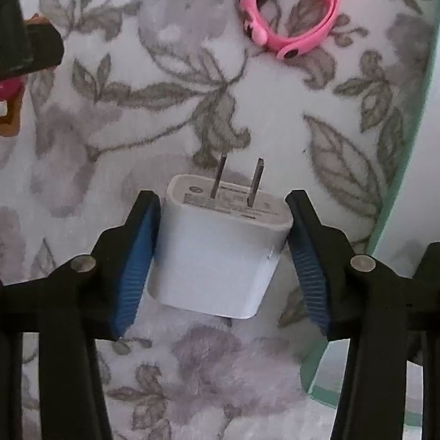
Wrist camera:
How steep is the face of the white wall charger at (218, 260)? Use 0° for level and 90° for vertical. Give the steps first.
Normal (right, down, forward): [-0.04, 0.52, -0.85]
Up: [-0.16, -0.04, -0.99]
Result: 34°
